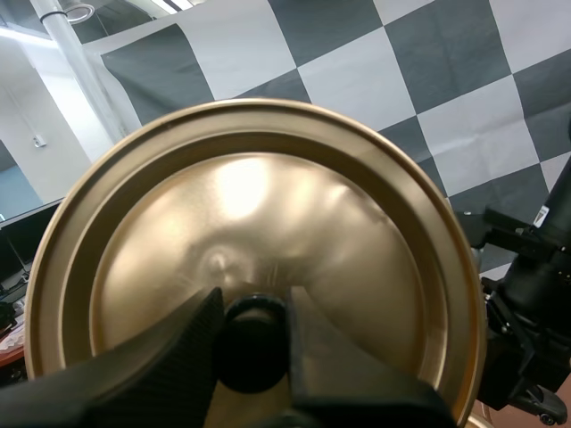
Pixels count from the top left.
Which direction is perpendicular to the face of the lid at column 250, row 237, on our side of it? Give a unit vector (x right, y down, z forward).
x=-0.03, y=-0.02, z=-1.00
